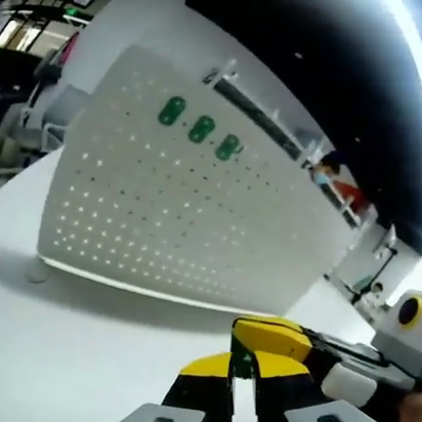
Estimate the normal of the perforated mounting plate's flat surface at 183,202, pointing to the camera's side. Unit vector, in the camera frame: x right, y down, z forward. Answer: [0.30, 0.44, -0.85]
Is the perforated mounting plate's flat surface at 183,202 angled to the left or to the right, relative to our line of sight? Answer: to the right
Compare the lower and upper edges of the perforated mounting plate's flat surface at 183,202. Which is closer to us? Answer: the upper edge
